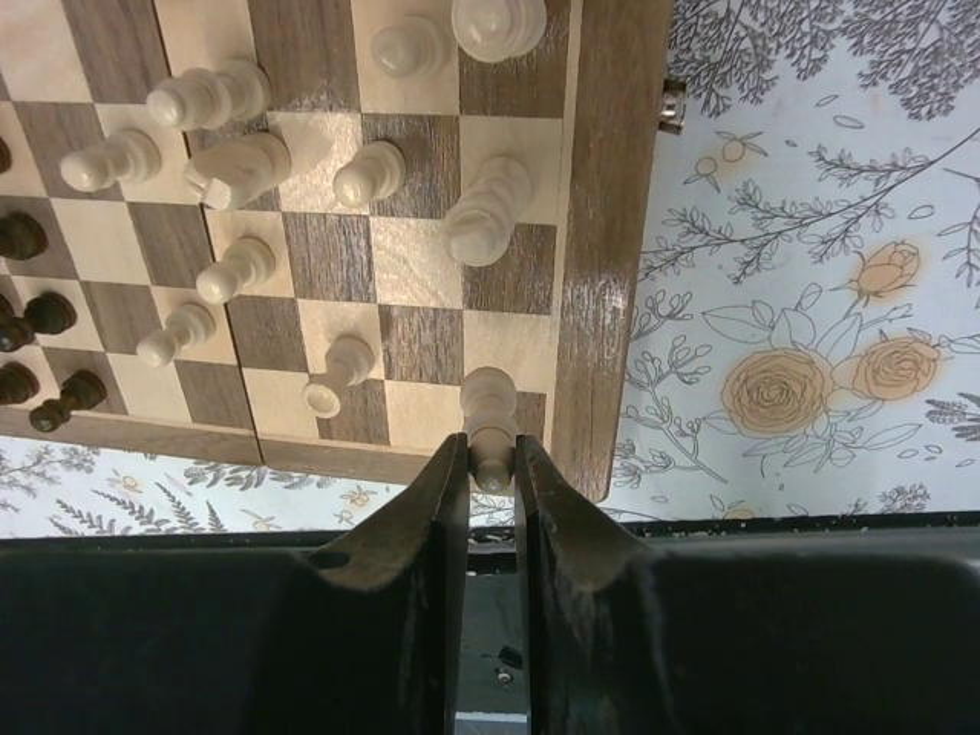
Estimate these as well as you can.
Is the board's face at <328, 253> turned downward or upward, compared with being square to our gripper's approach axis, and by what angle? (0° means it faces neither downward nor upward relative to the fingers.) 19 degrees up
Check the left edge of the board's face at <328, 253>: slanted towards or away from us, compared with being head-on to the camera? away
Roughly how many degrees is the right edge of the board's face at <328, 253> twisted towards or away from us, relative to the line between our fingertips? 9 degrees towards
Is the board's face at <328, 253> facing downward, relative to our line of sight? yes
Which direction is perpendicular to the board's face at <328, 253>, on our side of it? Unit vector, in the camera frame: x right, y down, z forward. [-0.16, 0.50, -0.85]
